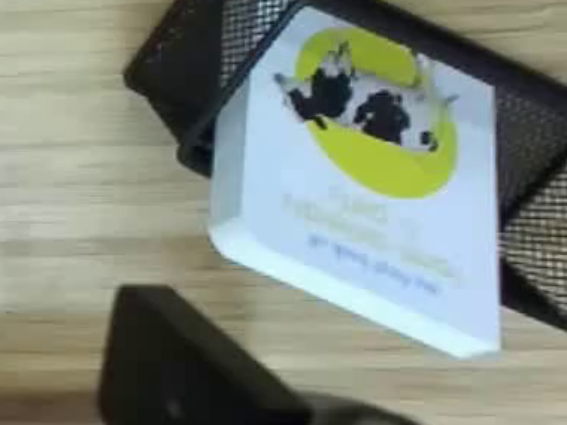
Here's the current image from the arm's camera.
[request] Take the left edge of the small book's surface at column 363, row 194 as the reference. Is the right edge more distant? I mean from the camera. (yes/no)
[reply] Yes.
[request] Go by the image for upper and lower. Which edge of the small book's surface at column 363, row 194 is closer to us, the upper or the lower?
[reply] The lower edge.
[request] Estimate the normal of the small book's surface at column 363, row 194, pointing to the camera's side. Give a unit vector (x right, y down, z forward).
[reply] (0.68, -0.35, -0.64)
